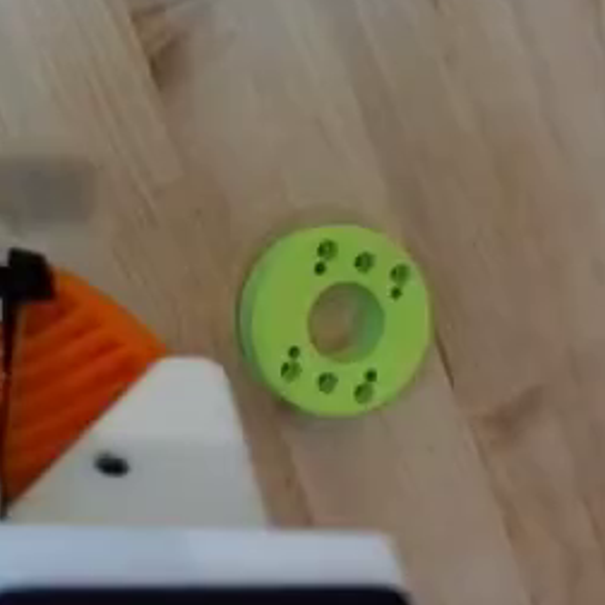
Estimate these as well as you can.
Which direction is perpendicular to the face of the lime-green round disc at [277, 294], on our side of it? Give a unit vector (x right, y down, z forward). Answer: x=0.47, y=0.13, z=-0.87
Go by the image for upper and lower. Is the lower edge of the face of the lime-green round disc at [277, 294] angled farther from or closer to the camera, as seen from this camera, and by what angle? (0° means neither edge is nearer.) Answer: farther from the camera by 8 degrees
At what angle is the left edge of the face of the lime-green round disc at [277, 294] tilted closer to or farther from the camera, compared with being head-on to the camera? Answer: closer to the camera by 27 degrees
